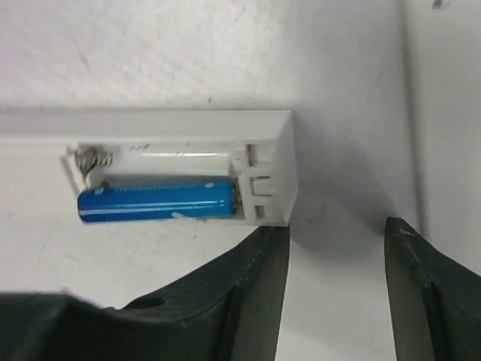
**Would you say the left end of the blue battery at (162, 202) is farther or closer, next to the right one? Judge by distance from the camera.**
Farther

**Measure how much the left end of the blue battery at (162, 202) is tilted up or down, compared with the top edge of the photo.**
Down by 4°

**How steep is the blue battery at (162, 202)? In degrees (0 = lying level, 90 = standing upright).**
7°

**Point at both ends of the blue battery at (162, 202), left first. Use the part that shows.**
(78, 207) and (235, 197)

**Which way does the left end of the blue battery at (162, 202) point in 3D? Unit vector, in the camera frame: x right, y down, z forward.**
[-0.98, 0.07, 0.21]

